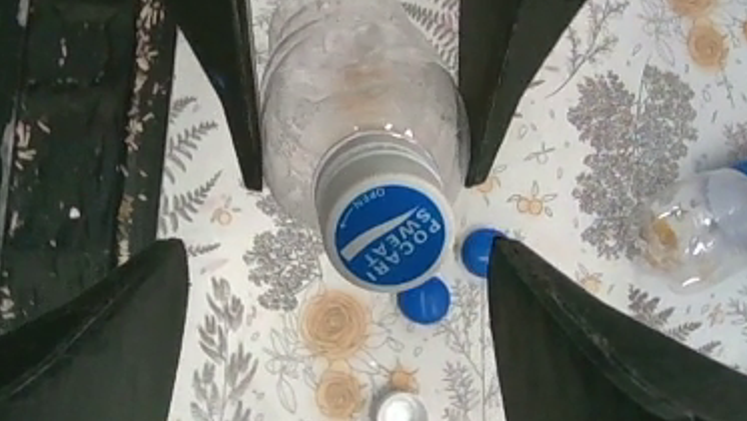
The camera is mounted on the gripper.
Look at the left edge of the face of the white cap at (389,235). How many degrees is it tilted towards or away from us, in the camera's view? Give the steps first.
Normal (right, down, forward): [0.08, 0.38, -0.92]
Result: 6 deg towards us
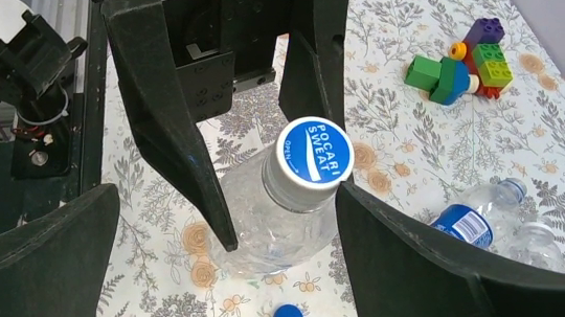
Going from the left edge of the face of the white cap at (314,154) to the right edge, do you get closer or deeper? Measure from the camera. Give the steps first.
Normal (right, down, forward): [0.16, -0.38, -0.91]
Result: deeper
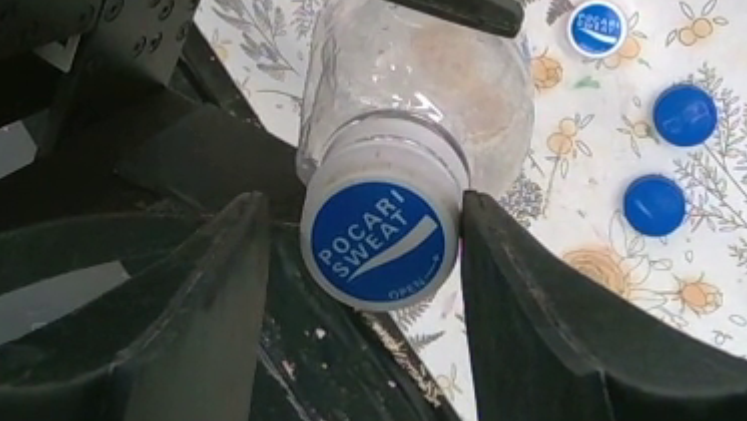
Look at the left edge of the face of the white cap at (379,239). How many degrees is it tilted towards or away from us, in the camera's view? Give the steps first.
Normal (right, down, forward): [-0.18, 0.42, -0.89]
Result: 11 deg away from us
